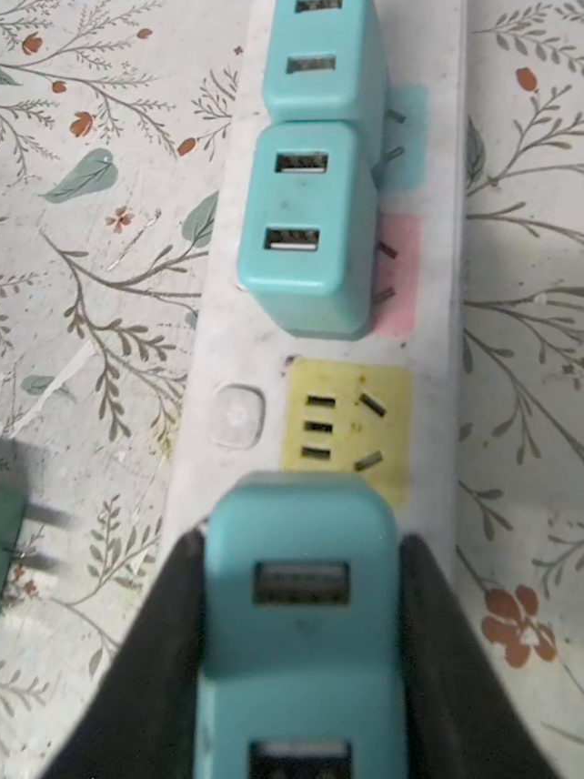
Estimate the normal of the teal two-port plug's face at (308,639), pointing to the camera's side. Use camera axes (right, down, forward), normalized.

[-0.06, 0.05, -1.00]

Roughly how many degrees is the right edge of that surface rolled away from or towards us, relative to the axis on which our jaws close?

3° towards us

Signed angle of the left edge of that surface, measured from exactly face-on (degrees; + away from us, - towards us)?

2

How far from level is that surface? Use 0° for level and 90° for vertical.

15°

